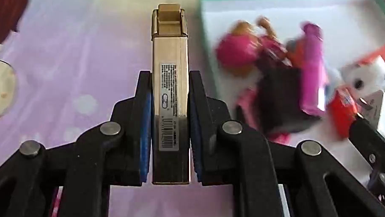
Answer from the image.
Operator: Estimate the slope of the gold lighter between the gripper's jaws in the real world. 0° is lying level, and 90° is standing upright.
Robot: 14 degrees
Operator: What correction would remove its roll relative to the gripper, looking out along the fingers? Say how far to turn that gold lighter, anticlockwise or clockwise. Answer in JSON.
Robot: {"turn": "clockwise", "degrees": 2}
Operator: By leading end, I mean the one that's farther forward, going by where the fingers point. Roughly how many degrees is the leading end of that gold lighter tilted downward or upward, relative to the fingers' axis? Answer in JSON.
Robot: {"direction": "up", "degrees": 48}
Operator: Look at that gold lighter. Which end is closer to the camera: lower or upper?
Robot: Lower
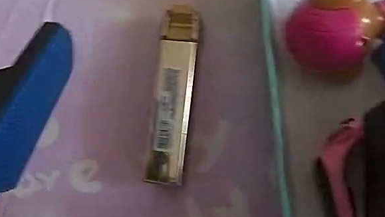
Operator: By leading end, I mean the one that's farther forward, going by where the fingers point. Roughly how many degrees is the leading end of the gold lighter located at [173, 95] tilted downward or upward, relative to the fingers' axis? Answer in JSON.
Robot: {"direction": "up", "degrees": 41}
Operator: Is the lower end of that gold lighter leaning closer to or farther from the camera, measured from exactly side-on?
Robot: Closer
